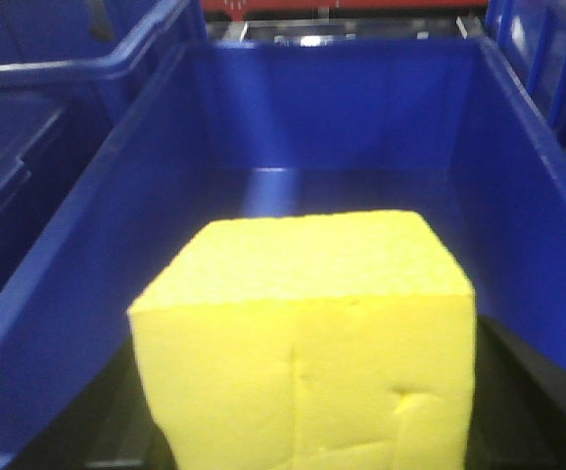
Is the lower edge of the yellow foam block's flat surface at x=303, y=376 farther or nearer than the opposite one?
Farther.

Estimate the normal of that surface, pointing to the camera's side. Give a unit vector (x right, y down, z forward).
[-0.01, 0.30, -0.96]

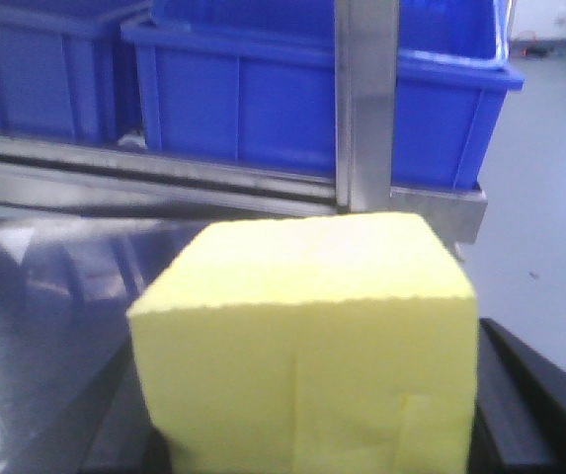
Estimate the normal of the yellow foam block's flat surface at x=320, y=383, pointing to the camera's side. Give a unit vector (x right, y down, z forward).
[-0.07, 0.40, -0.92]

